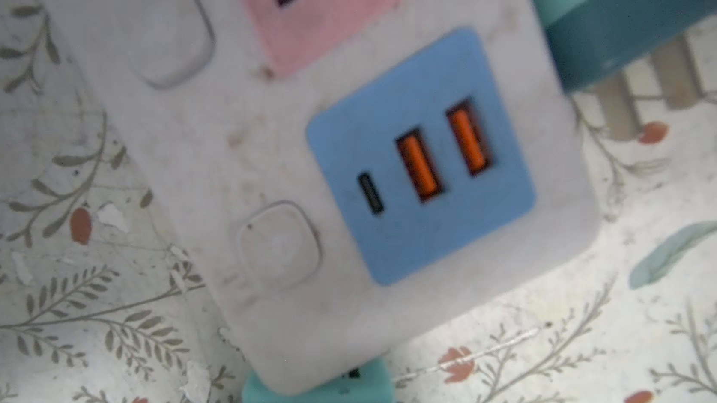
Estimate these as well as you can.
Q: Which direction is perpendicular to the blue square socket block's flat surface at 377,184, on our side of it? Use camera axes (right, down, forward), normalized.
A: (0.15, 0.03, -0.99)
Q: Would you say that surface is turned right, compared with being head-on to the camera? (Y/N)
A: Y
